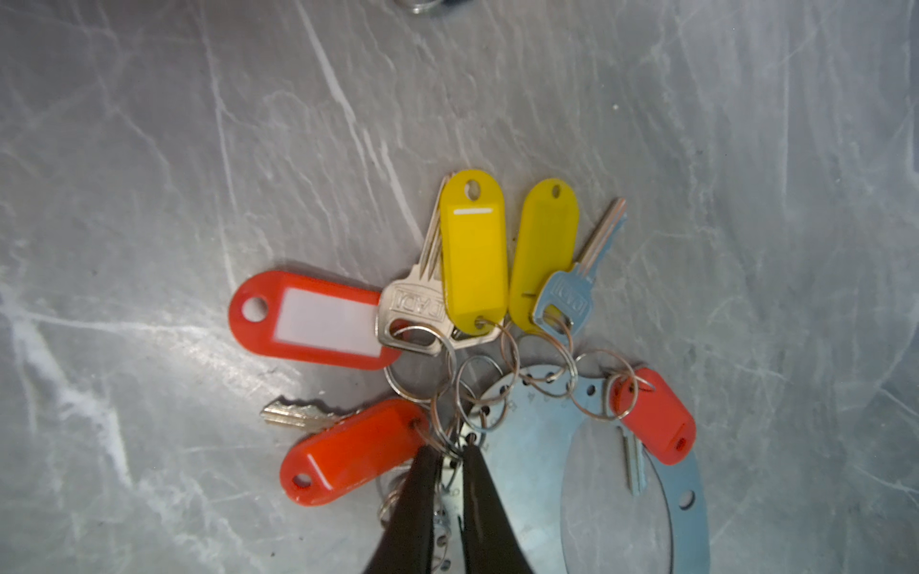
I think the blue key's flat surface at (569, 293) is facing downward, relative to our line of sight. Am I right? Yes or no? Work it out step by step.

Normal (right, down, forward): (0.41, 0.12, -0.90)
Result: Yes.

